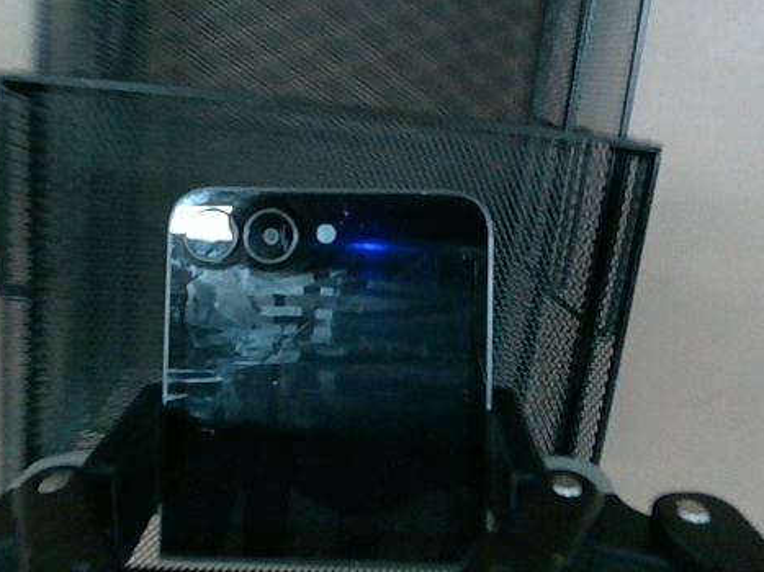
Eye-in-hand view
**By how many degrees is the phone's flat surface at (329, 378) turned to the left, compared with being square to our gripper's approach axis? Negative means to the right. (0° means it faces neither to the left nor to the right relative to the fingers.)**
0

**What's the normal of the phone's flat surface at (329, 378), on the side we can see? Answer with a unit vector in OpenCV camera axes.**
[0.02, 0.05, -1.00]

